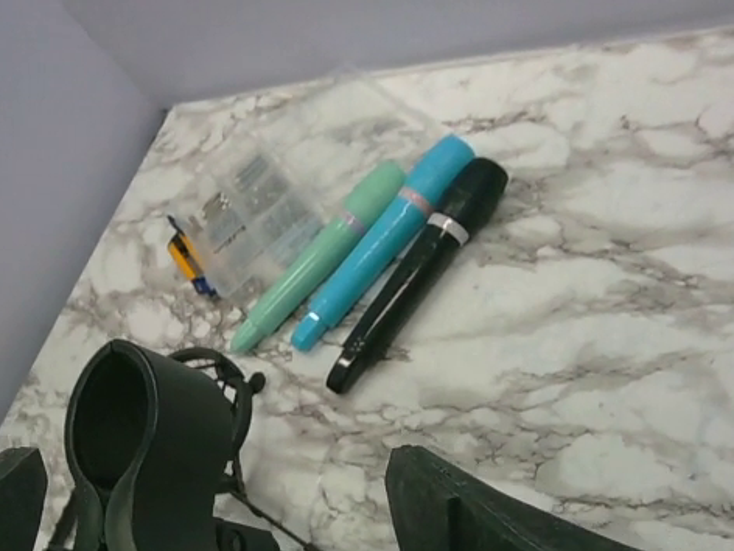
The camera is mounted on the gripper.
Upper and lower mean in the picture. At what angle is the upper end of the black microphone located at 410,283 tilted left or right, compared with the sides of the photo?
Right by 35°
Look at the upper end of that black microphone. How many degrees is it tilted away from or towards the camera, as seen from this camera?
Away by 12°
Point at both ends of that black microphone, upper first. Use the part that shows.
494,162 and 334,391
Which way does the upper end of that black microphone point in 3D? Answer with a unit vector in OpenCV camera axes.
[0.55, -0.81, 0.17]
